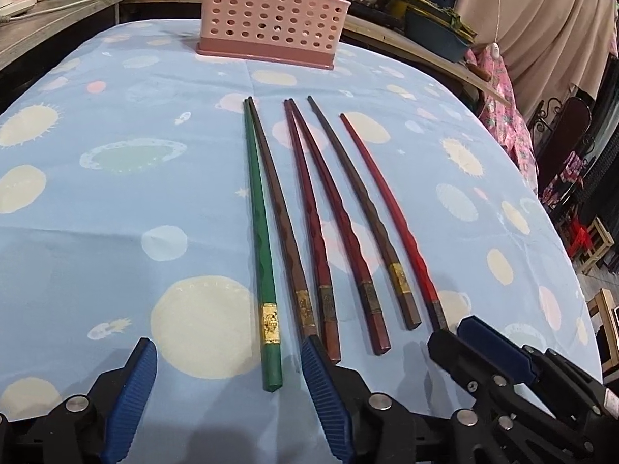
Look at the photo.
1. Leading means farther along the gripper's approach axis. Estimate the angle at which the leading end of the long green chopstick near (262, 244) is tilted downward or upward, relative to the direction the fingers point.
40° up
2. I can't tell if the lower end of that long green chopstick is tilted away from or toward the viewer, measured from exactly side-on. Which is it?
Toward
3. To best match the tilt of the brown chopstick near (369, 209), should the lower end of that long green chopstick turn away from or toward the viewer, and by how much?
Turn it 2° away from the viewer
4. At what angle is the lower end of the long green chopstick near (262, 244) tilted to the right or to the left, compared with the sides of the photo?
5° right
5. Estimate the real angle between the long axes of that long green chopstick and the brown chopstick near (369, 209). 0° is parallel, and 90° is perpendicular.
4°
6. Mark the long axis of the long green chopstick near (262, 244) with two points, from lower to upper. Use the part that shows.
(273, 391) and (245, 99)
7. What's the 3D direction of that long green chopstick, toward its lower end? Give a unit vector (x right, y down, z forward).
x=0.17, y=0.77, z=-0.62
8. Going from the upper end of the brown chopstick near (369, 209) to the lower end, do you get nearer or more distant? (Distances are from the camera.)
Nearer
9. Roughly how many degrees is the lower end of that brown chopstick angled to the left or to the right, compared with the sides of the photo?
25° right
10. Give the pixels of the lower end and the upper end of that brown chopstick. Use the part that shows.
(415, 328) and (308, 96)
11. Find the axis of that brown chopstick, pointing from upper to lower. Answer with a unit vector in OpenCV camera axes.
x=0.23, y=0.78, z=-0.58
